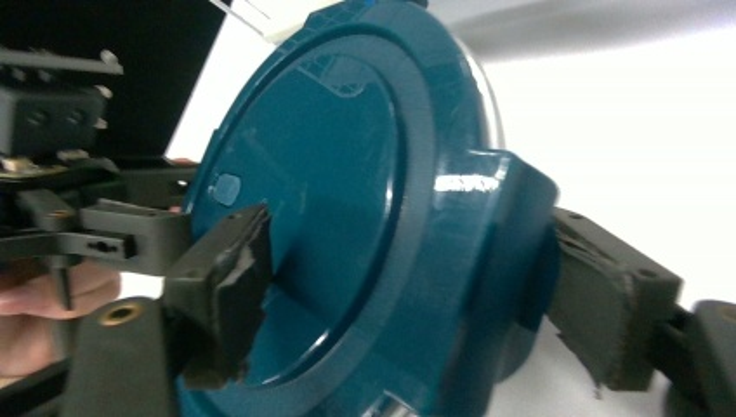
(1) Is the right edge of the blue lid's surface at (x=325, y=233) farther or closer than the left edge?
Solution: closer
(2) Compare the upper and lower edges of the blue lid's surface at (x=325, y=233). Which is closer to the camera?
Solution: lower
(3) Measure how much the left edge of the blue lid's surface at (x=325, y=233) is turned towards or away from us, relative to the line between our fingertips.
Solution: 41 degrees away
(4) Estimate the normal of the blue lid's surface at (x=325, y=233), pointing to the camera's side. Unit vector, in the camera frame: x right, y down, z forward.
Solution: x=-0.65, y=-0.30, z=-0.69
